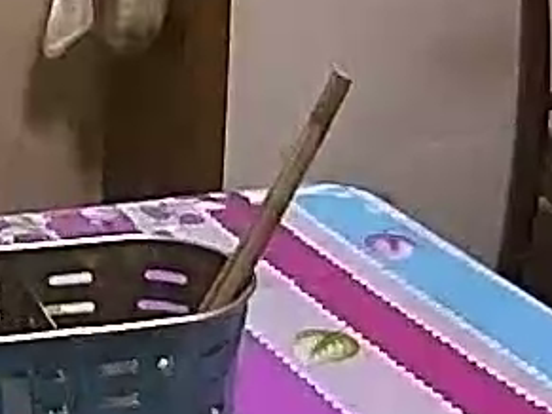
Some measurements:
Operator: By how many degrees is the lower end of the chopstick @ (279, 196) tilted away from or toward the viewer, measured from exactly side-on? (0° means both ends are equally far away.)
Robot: toward the viewer by 5°
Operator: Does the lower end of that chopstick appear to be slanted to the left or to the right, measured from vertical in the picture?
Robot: to the left
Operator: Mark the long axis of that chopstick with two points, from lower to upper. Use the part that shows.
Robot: (211, 317) and (344, 73)
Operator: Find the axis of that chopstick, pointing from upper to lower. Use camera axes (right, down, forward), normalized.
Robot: (-0.48, 0.87, -0.07)
